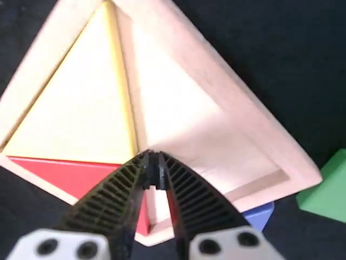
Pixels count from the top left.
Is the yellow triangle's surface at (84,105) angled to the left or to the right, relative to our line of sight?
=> left
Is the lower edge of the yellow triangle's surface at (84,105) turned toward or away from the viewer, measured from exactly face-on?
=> away
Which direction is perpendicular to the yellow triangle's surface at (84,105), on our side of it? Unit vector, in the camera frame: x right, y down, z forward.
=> [-0.10, 0.65, -0.75]
